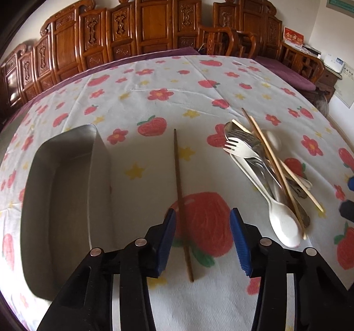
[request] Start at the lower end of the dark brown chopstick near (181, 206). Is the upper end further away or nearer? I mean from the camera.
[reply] further away
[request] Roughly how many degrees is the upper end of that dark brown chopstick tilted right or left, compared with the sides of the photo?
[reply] left by 6 deg
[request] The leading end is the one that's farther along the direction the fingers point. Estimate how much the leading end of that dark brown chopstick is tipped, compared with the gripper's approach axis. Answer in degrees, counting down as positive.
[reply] -43
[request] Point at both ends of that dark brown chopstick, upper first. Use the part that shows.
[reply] (174, 128) and (191, 282)
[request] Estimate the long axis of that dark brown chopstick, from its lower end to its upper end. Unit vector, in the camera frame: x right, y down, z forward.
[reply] x=-0.07, y=-0.81, z=0.58
